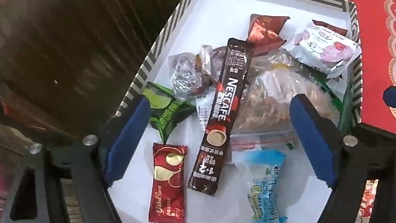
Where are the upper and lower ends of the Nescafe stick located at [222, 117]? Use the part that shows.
[243, 39] and [198, 192]
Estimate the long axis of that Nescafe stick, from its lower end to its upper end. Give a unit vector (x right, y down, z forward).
[0.29, -0.96, -0.05]
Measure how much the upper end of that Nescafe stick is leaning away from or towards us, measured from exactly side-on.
3 degrees towards us
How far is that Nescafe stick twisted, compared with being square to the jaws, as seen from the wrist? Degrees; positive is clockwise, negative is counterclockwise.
19
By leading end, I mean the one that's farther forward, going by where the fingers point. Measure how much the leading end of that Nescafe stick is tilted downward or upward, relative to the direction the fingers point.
57 degrees upward
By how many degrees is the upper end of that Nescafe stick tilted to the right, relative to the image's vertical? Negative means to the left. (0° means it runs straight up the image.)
16
